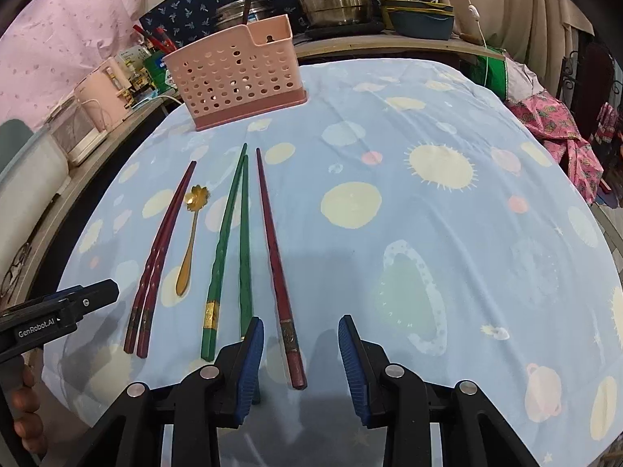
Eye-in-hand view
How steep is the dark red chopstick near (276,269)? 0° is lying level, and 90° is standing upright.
0 degrees.

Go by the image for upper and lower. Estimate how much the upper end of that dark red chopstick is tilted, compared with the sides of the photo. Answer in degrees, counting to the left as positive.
10

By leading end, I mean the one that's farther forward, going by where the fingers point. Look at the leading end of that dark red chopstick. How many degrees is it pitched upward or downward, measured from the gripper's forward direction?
39 degrees upward.

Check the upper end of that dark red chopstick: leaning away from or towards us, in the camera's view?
Away from us.

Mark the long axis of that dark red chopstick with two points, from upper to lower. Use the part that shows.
(257,148) and (300,389)

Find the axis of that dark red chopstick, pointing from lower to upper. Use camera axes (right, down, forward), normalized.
x=-0.22, y=-0.73, z=0.65

